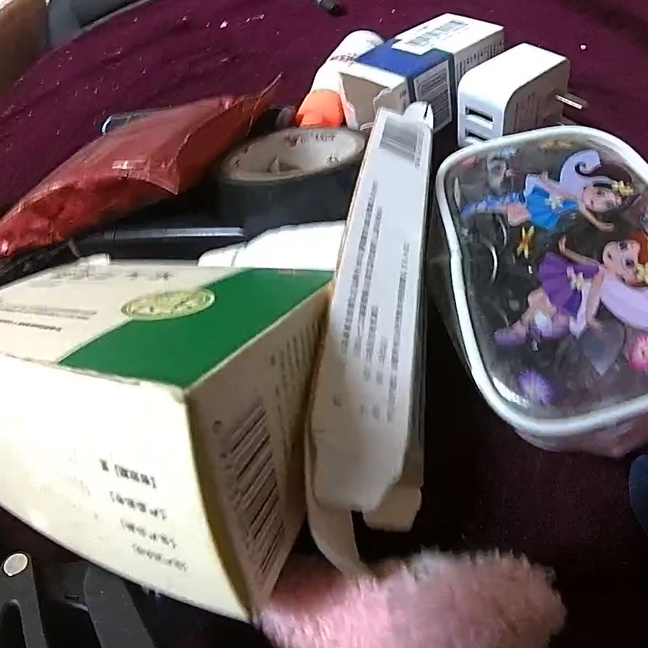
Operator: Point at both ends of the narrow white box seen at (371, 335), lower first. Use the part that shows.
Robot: (346, 572) and (410, 100)
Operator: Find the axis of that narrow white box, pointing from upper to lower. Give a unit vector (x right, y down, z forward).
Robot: (-0.18, 0.83, -0.53)
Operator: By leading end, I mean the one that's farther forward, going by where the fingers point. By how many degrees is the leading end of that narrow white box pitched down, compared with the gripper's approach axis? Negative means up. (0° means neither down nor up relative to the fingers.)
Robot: -41
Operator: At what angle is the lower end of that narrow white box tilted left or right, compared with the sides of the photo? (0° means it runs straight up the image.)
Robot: 8° left
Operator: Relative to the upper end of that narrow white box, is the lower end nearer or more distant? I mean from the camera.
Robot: nearer
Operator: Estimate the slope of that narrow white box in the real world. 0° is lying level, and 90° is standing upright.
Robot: 5°
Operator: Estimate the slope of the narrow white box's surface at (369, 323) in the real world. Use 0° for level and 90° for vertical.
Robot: 16°
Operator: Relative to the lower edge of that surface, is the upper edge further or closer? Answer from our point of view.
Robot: further
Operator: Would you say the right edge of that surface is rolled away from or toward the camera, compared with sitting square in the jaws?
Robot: away
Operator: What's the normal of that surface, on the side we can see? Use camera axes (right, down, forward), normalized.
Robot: (0.01, -0.56, -0.83)
